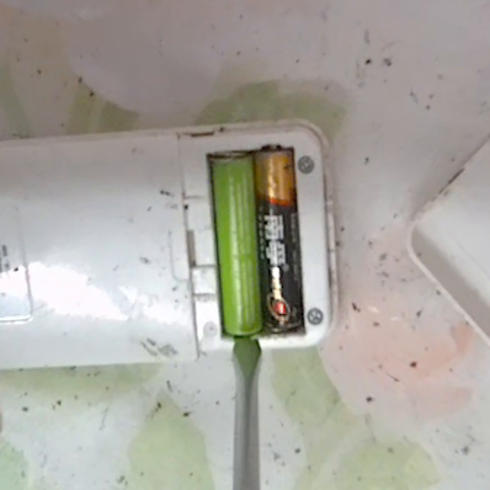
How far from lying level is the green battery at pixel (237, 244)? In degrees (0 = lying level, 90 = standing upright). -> 8°.
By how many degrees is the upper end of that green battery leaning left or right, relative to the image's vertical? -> Left by 5°.
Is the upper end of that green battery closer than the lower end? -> Yes.
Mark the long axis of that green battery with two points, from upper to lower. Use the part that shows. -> (229, 153) and (244, 337)
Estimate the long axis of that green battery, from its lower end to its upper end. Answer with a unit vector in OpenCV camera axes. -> x=-0.08, y=-0.98, z=-0.16
